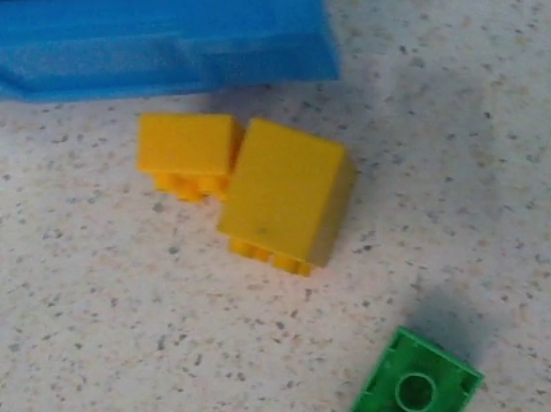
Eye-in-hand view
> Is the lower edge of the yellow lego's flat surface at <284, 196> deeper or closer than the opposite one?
closer
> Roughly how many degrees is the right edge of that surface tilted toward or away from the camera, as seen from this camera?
15° toward
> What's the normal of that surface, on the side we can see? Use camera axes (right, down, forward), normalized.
x=-0.26, y=-0.17, z=-0.95
